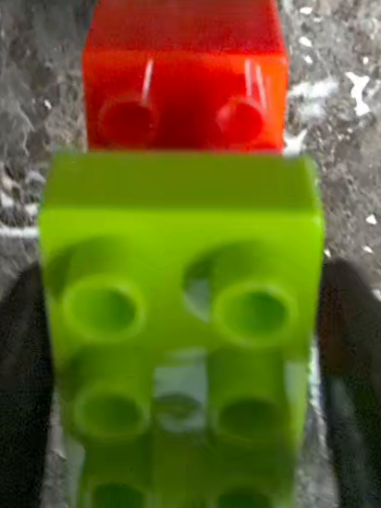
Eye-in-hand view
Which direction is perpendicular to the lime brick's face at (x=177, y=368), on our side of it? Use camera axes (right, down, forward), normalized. (-0.02, 0.69, -0.73)
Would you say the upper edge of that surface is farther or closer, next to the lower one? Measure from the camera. closer
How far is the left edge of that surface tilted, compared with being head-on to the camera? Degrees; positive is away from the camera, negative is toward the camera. 3
